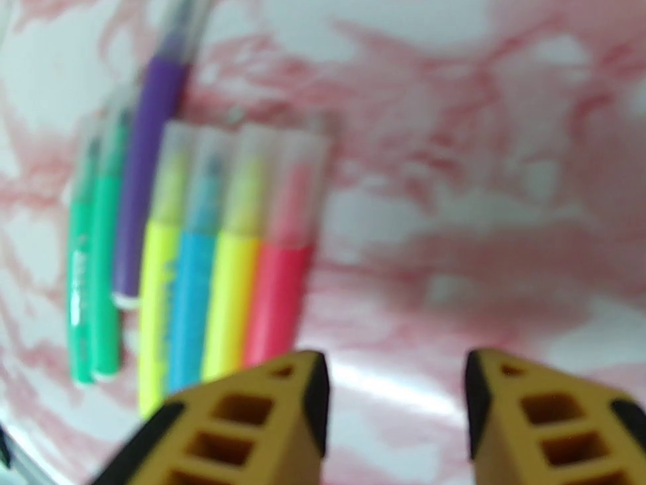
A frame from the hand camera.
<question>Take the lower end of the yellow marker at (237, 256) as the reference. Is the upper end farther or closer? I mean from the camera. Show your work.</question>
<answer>Ends: upper (261, 126); lower (222, 384)
Axis, lower to upper (right, down, forward): x=0.20, y=-0.97, z=-0.17
Result: Closer.</answer>
